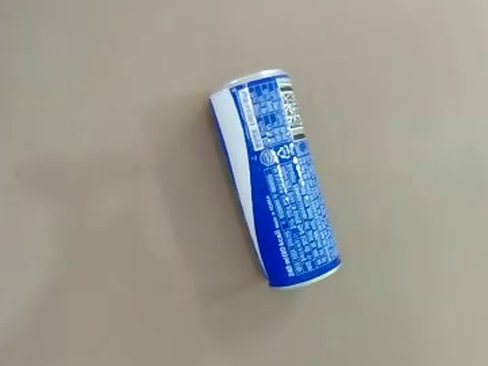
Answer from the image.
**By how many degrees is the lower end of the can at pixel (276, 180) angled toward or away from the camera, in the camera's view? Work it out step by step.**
Ends: lower (306, 284); upper (249, 75)
Axis, upper to lower (right, down, forward): x=0.28, y=0.96, z=0.07
Result: Away from the camera by 5 degrees.

